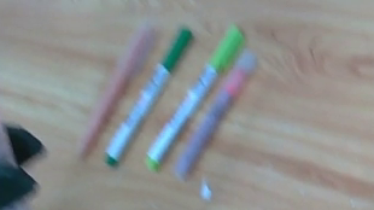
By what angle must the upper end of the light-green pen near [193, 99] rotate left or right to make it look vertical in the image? turn it left by 35°
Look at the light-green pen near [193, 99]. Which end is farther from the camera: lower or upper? upper
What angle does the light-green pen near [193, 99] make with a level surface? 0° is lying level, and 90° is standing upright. 0°
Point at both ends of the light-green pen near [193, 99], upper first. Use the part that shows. [241, 30] and [147, 166]
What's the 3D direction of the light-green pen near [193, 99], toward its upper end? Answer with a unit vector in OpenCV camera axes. (0.57, -0.81, 0.16)
